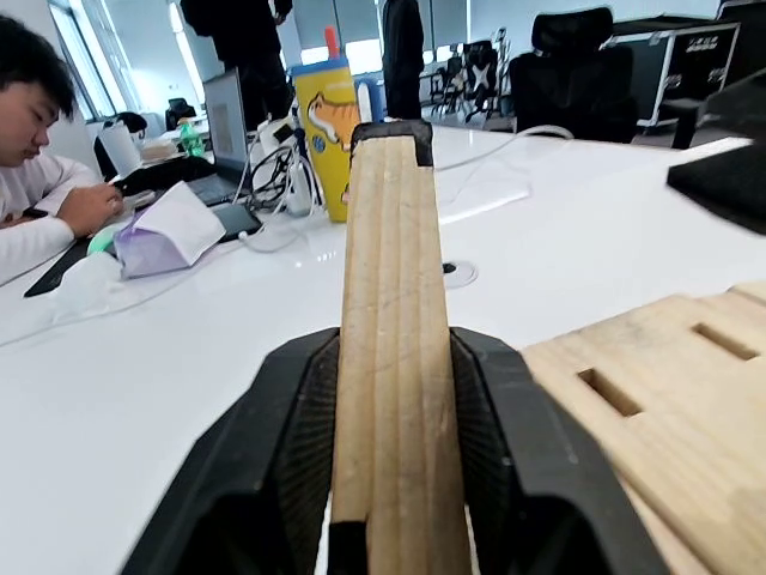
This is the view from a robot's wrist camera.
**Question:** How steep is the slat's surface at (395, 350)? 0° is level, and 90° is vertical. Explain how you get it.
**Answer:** Normal (right, down, forward): x=-0.04, y=-0.61, z=-0.79
Up: x=-0.16, y=-0.86, z=-0.48
Result: 24 degrees

